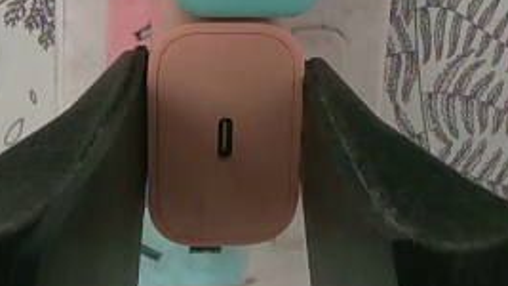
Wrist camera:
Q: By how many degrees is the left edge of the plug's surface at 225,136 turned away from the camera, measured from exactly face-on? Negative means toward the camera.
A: -6
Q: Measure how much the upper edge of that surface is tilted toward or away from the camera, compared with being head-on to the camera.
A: 25 degrees toward the camera.
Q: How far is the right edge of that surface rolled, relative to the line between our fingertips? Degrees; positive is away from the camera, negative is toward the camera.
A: 7
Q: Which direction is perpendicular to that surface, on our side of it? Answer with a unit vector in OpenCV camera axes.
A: [0.14, 0.42, -0.90]
